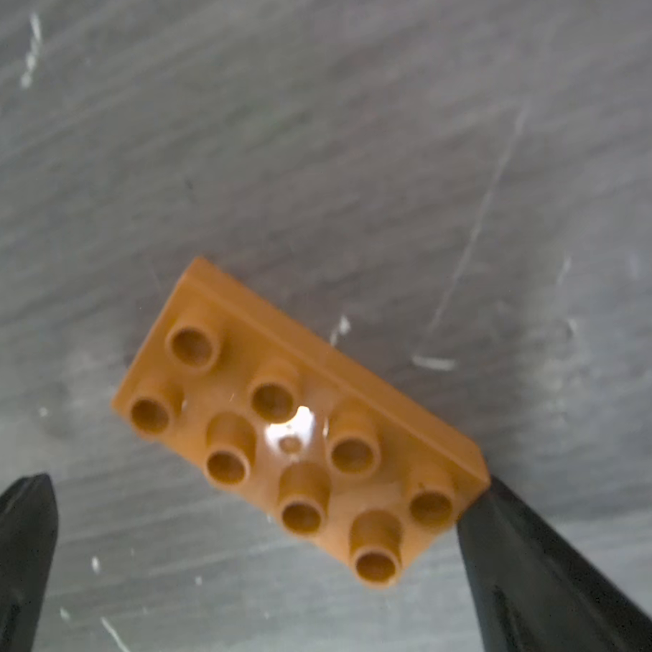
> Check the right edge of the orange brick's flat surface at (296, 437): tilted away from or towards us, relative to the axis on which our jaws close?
towards
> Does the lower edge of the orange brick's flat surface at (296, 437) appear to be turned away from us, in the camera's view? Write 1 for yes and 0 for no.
1
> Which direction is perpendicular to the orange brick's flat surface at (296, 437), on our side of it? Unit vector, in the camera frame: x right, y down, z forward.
x=-0.05, y=0.43, z=-0.90
